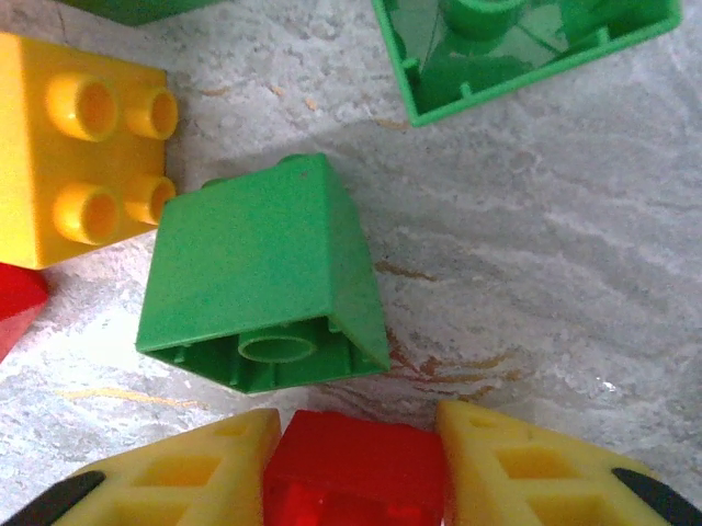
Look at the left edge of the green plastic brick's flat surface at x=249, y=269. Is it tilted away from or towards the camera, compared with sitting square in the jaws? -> Away from the camera
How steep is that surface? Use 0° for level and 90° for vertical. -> 43 deg
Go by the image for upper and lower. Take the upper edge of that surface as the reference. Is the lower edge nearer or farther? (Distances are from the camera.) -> Nearer
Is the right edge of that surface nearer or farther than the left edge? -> Nearer
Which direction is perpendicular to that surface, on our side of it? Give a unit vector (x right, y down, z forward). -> x=-0.31, y=-0.44, z=-0.85
